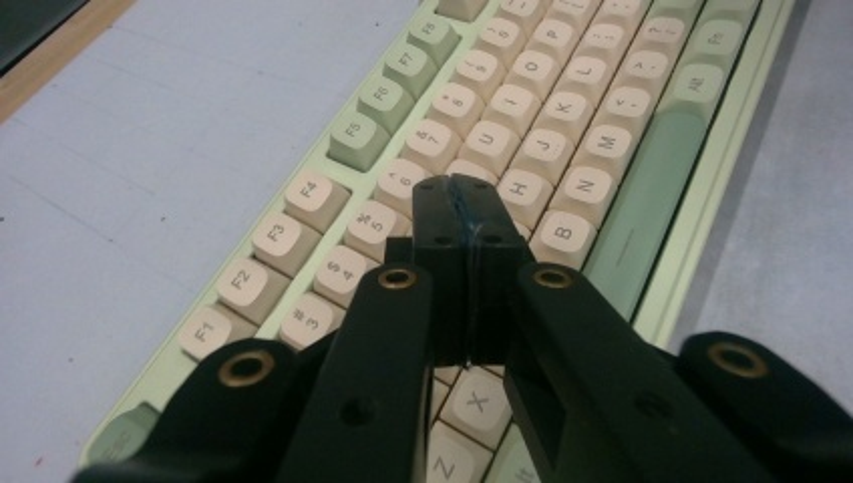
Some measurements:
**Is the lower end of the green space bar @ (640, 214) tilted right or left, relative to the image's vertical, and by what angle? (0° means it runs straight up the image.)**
left by 23 degrees

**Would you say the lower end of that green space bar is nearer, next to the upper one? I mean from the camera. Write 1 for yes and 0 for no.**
1

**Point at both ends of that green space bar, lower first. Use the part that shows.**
(599, 307) and (683, 111)

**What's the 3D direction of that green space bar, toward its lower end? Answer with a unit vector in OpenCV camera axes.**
(-0.50, 0.81, -0.32)

